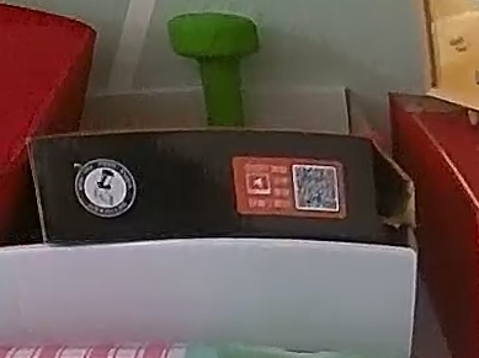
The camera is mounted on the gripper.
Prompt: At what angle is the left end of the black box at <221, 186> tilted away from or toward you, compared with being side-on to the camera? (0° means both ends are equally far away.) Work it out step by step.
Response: Ends: left <34, 196>; right <406, 194>
Axis, right to left (right, down, forward): (-0.99, 0.06, -0.09)
Result: 4 deg toward

